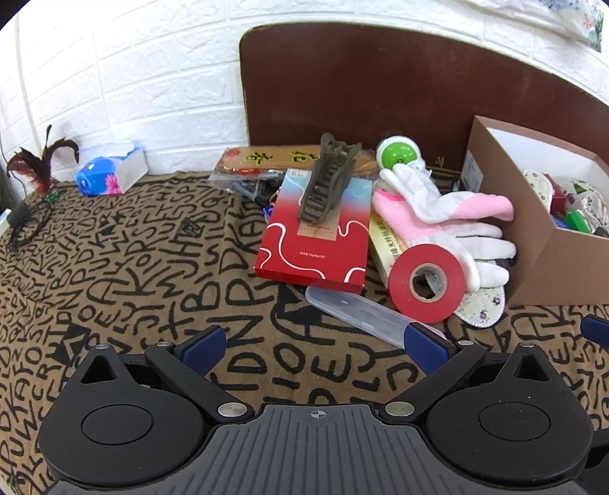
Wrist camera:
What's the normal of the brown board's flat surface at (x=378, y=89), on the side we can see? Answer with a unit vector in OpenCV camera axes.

x=-0.16, y=0.66, z=-0.74

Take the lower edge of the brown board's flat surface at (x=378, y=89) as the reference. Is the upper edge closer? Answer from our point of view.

yep

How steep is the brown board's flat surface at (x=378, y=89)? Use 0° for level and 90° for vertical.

88°

